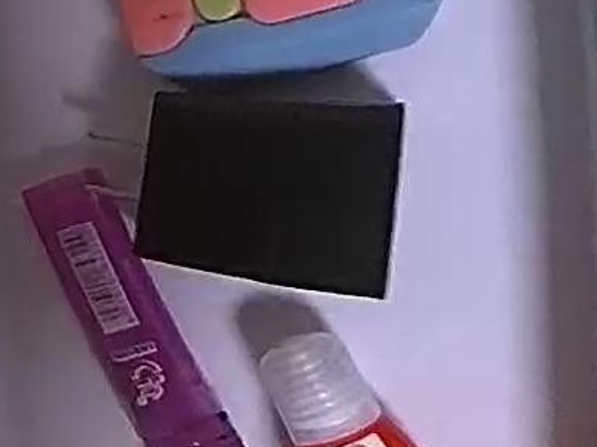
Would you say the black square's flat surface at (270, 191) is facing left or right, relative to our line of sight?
Left.

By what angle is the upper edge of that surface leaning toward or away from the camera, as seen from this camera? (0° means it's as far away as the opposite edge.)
3° toward the camera.

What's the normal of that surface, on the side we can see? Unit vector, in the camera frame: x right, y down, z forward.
x=-0.17, y=0.09, z=-0.98

